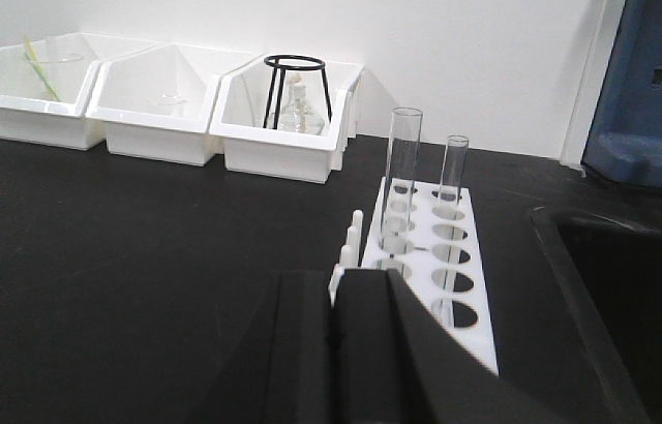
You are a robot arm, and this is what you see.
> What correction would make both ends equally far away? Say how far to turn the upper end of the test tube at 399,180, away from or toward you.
turn it 30 degrees away from me
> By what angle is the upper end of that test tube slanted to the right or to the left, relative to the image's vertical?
4 degrees right
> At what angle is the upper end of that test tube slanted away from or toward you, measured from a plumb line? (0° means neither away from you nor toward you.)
6 degrees toward
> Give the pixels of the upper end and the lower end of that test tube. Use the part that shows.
404,107 and 393,254
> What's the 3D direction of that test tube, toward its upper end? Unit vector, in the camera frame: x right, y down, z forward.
x=0.00, y=-0.84, z=-0.55
